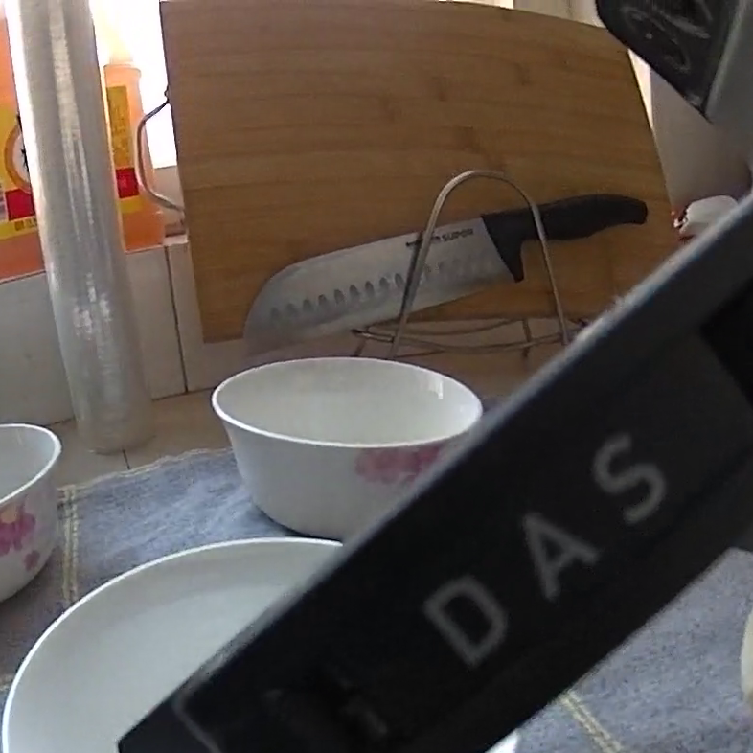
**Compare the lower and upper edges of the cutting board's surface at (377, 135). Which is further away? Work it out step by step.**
Normal (right, down, forward): [0.28, -0.10, -0.95]
Result: the upper edge

